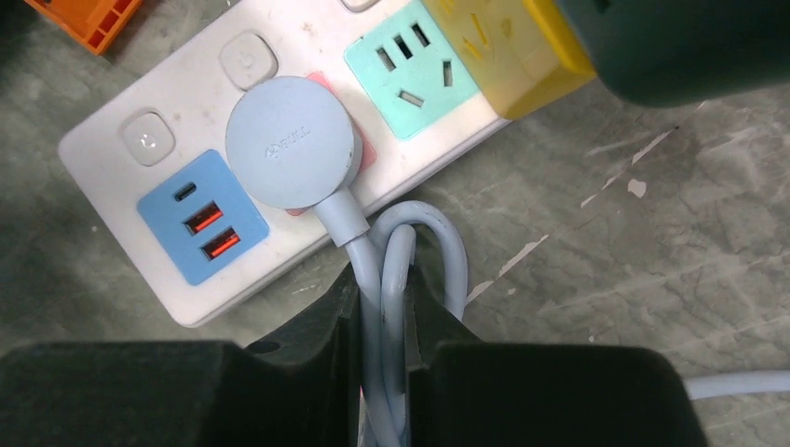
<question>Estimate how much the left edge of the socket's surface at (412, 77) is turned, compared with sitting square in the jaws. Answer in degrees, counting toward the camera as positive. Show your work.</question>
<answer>Normal (right, down, forward): (-0.06, 0.10, -0.99)
Line between the fingertips: (1.00, 0.00, -0.02)
Result: -2</answer>
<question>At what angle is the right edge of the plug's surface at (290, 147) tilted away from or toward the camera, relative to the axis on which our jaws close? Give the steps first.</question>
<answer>Normal (right, down, forward): (-0.04, 0.06, -1.00)
Line between the fingertips: (1.00, 0.00, -0.02)
Result: 1 degree toward.</answer>
